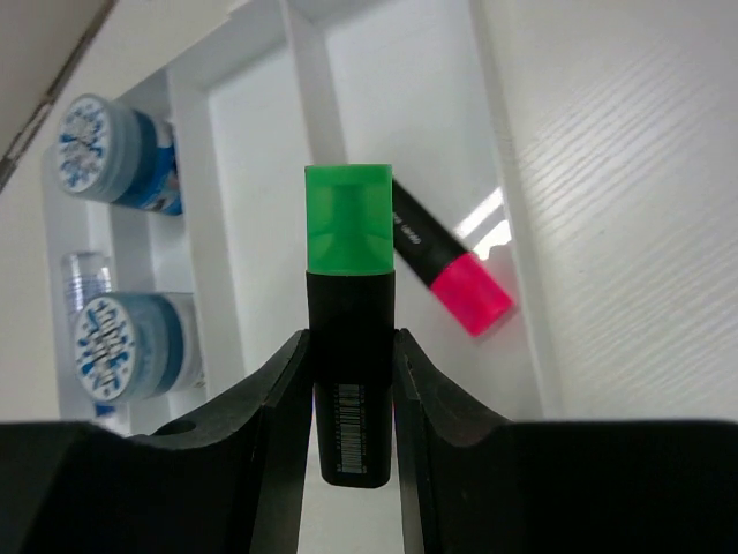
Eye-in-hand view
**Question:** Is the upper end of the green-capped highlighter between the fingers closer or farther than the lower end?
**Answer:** closer

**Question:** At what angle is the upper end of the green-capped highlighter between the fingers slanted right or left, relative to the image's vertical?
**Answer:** right by 1°

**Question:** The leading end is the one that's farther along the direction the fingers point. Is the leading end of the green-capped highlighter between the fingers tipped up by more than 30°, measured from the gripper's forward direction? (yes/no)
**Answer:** yes

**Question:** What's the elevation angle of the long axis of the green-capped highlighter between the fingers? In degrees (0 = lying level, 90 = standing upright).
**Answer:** 14°

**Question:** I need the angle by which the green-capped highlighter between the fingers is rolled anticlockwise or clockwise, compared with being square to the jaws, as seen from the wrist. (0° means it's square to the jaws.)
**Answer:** clockwise by 3°

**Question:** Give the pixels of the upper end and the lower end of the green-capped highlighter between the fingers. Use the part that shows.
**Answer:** <354, 165> and <350, 488>

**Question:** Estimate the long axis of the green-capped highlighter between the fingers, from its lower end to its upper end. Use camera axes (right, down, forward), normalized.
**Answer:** [0.02, -0.98, -0.22]

